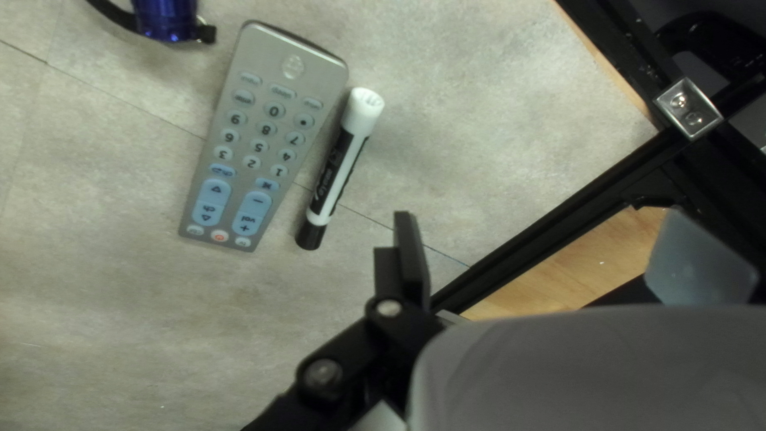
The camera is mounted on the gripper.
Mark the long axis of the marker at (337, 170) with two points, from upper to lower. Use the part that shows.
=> (370, 90) and (304, 248)
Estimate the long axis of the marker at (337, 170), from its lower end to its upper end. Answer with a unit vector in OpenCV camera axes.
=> [0.37, -0.66, -0.66]
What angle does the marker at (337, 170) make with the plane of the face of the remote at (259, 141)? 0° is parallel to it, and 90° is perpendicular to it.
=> 2°
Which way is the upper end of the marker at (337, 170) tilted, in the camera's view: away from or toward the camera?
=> toward the camera
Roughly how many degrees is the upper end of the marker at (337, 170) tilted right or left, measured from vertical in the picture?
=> right by 23°
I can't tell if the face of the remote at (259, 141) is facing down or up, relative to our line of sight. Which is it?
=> down
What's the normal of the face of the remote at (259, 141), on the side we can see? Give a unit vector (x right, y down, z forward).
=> [0.05, 0.75, -0.66]
